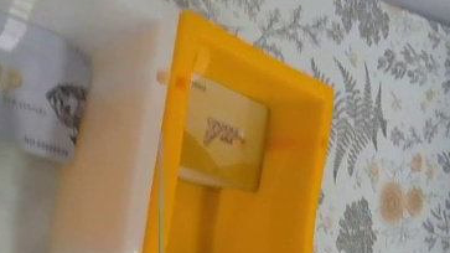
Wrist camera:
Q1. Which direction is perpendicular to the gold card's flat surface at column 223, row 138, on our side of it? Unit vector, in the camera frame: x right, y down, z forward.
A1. x=0.68, y=-0.09, z=-0.72

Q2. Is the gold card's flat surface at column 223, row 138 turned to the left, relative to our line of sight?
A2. No.

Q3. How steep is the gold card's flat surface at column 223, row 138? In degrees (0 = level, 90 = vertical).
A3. 1 degree.

